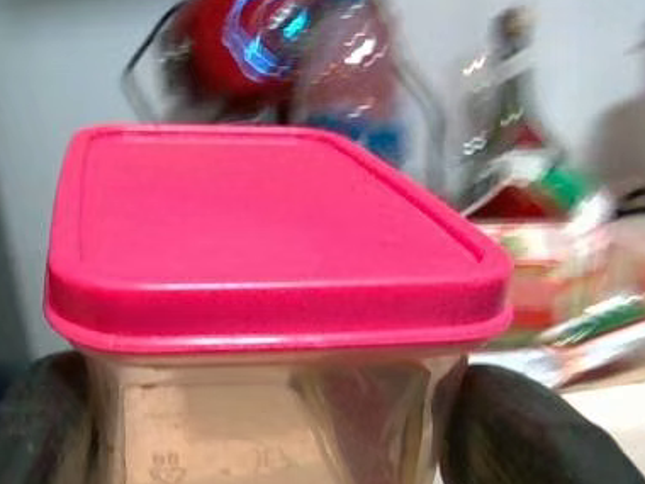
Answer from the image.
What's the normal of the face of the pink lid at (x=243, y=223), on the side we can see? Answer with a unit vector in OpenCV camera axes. x=0.08, y=-0.95, z=-0.30
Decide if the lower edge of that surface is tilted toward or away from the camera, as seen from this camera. toward
